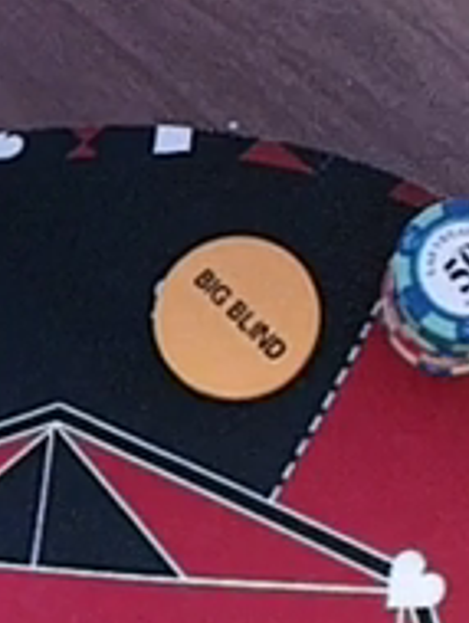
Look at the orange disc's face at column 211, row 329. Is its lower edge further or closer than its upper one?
closer
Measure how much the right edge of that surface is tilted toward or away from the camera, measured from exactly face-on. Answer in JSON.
{"direction": "toward", "degrees": 7}
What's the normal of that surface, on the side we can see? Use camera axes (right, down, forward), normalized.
x=-0.10, y=-0.37, z=-0.93
